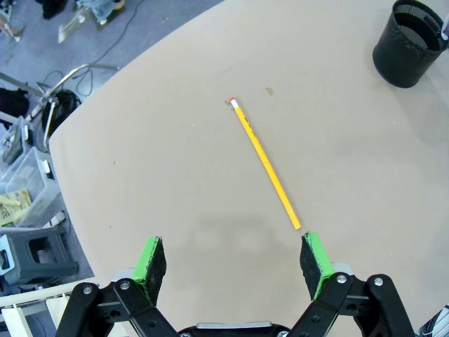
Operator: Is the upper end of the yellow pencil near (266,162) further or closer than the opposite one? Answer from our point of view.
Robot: Further.
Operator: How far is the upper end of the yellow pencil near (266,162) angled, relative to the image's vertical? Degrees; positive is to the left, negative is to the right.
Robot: 27
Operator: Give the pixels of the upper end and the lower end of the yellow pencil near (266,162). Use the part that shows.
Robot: (231,97) and (298,228)
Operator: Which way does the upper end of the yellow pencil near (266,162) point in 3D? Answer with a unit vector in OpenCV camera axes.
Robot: (-0.42, -0.88, 0.22)
